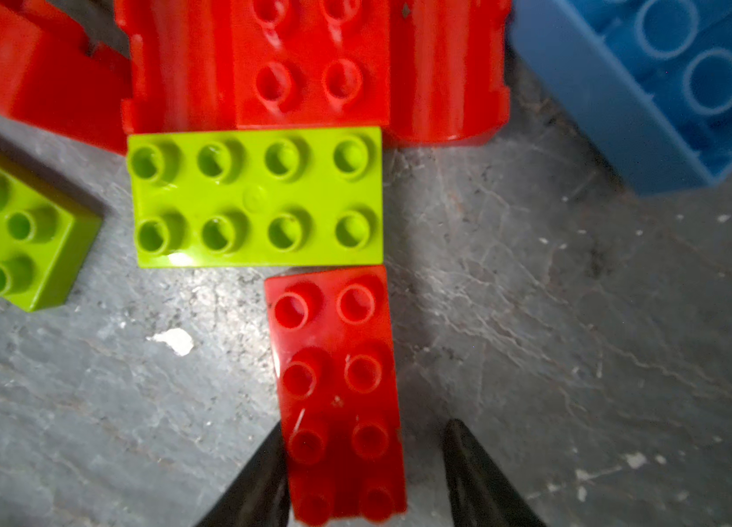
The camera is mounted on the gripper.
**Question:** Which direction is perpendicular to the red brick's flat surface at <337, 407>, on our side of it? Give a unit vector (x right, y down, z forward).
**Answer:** (-0.02, 0.04, -1.00)

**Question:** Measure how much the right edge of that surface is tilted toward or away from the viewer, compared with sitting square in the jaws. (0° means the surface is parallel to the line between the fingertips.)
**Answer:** 0 deg

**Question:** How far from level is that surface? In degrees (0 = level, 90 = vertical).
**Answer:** 3 deg

